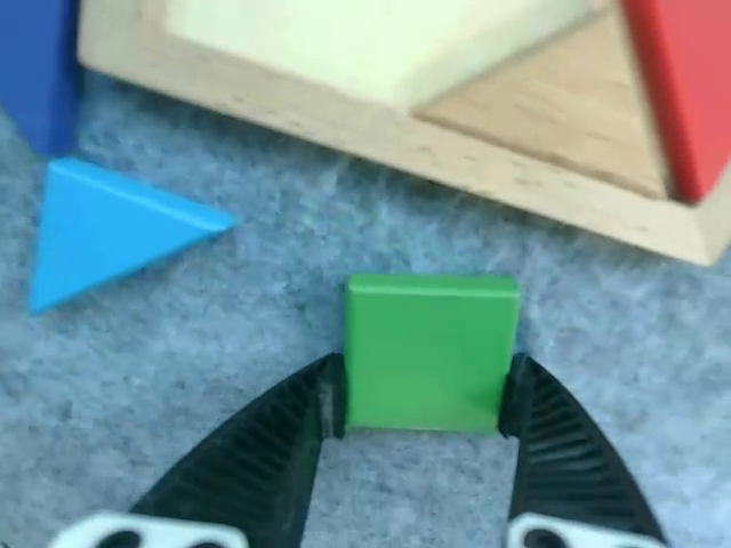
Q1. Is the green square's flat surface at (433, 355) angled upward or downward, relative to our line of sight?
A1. downward

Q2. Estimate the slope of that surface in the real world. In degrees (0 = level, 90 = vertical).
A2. 2 degrees

